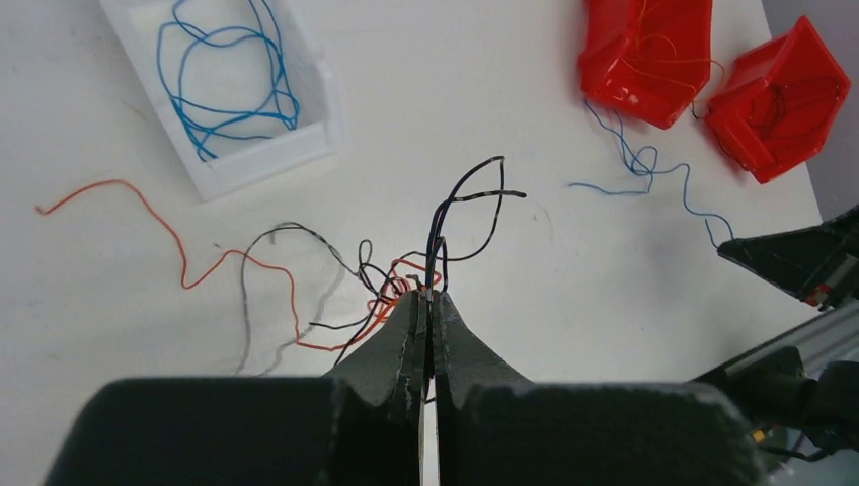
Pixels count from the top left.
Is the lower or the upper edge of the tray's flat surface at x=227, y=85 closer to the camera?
the lower edge

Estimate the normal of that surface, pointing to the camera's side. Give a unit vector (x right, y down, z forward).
x=0.34, y=-0.12, z=-0.93

